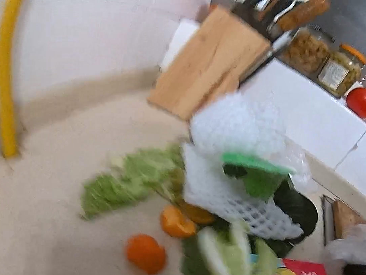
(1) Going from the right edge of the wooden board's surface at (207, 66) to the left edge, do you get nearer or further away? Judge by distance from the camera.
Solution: further away
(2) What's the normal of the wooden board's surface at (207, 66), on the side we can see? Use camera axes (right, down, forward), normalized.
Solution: x=-0.41, y=0.30, z=-0.86
